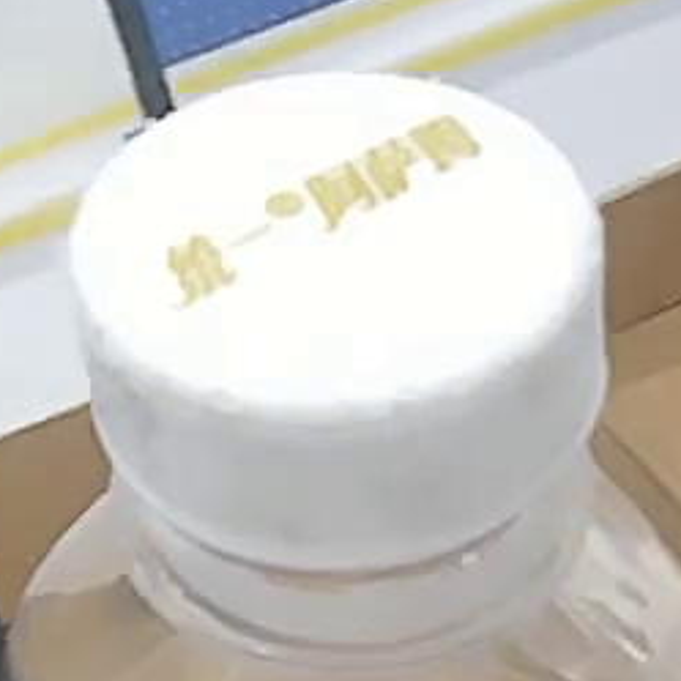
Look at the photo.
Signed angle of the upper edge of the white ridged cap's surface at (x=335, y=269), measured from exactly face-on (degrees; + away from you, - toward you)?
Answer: 47
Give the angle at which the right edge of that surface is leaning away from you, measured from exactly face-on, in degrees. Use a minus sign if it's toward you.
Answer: -5
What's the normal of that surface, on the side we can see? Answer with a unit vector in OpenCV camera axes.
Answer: x=-0.06, y=-0.69, z=-0.72
